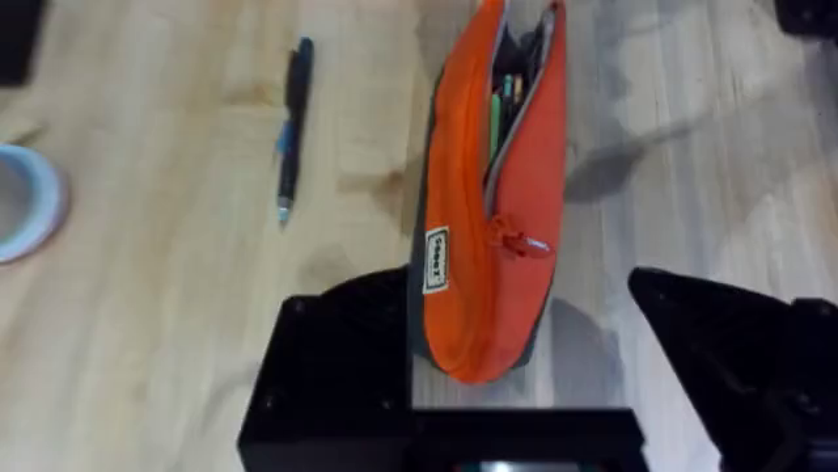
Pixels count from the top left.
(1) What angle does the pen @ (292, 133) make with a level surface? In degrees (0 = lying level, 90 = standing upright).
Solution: 1 degree
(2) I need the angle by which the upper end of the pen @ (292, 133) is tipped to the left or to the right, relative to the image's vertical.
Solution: 6 degrees right
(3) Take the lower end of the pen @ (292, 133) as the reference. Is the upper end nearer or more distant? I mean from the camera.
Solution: More distant
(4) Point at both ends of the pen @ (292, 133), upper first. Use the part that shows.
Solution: (303, 37) and (282, 223)
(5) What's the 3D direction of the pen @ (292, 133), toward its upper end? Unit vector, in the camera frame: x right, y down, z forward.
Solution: [0.02, -0.95, 0.32]
